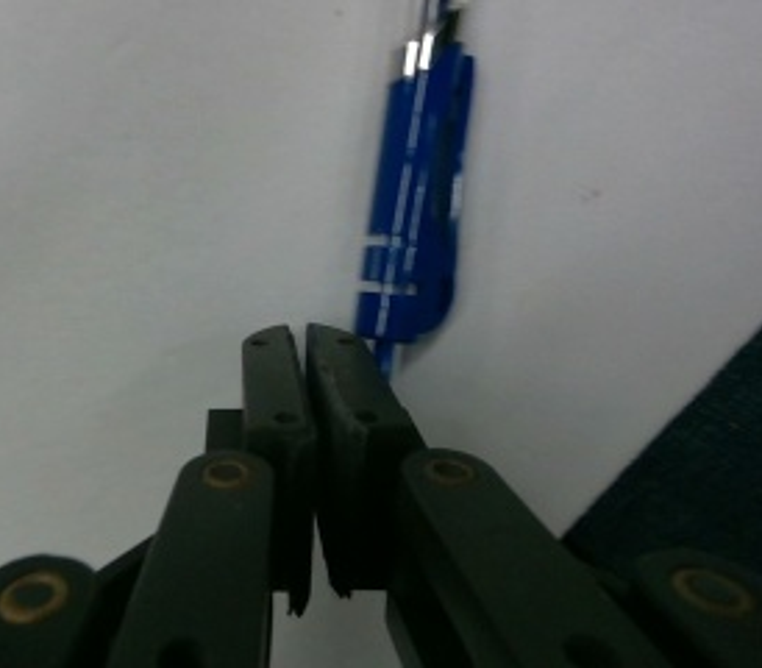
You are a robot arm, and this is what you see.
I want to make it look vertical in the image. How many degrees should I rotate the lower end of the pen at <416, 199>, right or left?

turn it 8 degrees right

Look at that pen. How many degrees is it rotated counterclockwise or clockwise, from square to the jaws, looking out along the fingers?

7 degrees clockwise

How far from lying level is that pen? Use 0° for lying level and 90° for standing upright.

1 degree

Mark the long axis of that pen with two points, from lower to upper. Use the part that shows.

<392, 372> and <442, 1>

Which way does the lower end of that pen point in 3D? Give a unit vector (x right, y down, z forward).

[-0.13, 0.99, 0.05]

